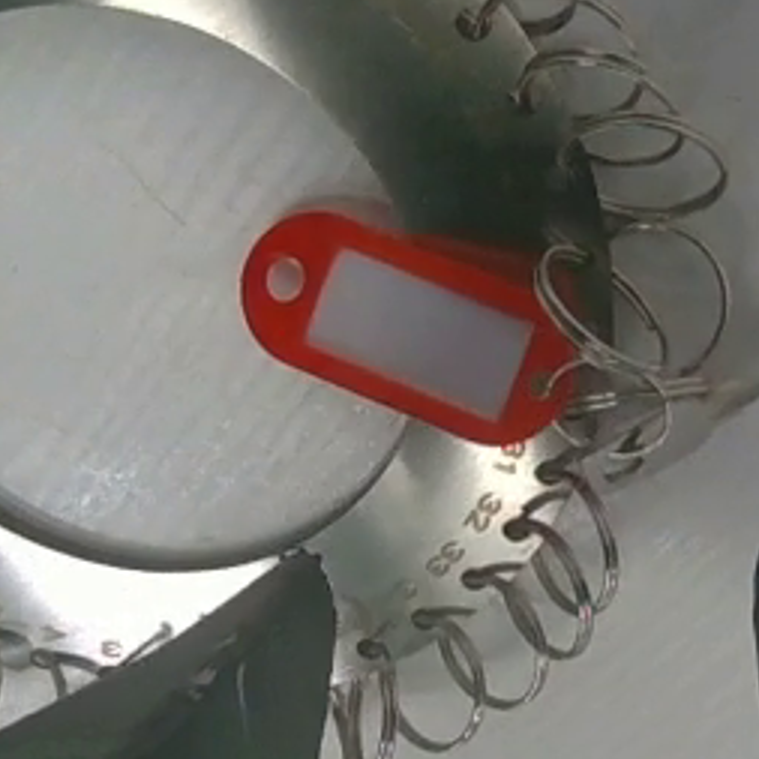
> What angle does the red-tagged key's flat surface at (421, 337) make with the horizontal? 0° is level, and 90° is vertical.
3 degrees
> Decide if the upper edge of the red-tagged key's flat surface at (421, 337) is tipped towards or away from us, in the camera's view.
towards
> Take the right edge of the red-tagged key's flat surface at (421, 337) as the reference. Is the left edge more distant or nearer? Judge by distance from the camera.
more distant
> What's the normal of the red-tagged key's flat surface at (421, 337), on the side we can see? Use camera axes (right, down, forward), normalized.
(-0.17, 0.32, -0.93)
